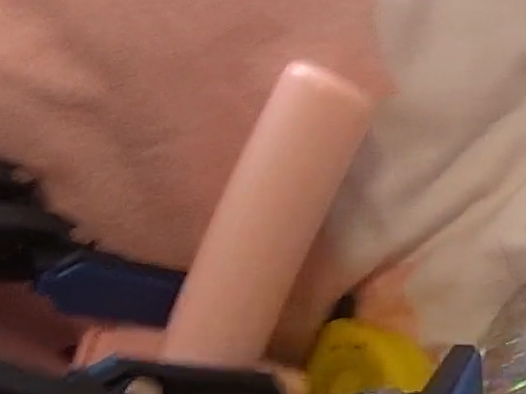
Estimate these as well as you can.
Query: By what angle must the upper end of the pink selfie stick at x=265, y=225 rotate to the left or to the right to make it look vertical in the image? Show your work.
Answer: Ends: upper x=336, y=76; lower x=203, y=377
Result: turn it left by 24 degrees
